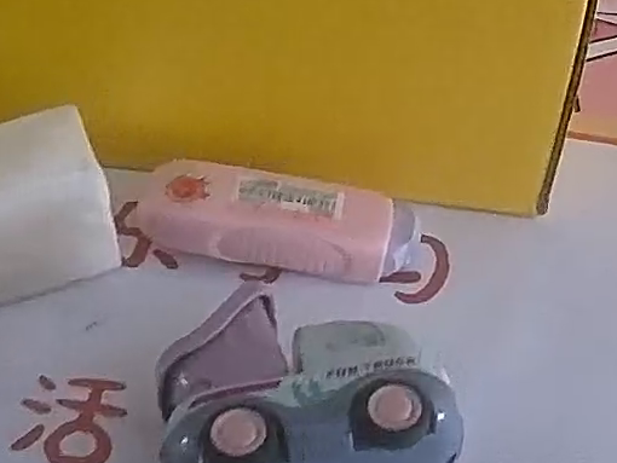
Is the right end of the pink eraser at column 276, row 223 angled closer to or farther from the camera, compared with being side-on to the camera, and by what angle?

Closer by 4°

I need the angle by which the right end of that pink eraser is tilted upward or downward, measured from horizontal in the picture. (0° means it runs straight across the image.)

Down by 11°

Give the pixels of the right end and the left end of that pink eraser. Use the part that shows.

column 415, row 250 and column 137, row 198

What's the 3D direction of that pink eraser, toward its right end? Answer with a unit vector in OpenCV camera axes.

x=0.98, y=0.18, z=-0.03

